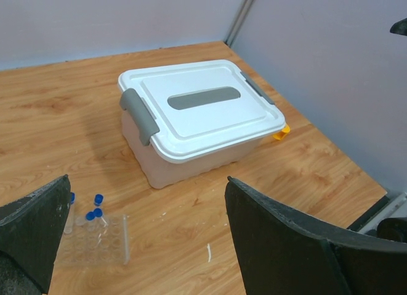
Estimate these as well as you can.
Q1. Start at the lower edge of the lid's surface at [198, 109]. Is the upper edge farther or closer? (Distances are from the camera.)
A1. farther

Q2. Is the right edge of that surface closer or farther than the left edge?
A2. farther

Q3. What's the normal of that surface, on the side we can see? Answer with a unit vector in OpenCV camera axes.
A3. [0.36, -0.61, -0.71]

